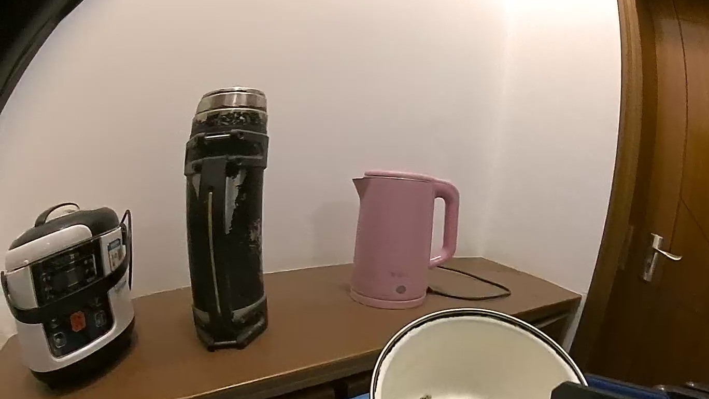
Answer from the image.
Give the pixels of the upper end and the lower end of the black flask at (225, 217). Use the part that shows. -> (235, 87) and (238, 348)
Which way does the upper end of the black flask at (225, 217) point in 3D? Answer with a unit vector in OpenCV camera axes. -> (0.05, -1.00, -0.03)
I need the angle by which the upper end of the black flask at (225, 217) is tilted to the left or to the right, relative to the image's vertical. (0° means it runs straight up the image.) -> left by 1°
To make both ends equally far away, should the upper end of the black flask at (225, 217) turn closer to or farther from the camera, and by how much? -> turn it farther from the camera by 4°
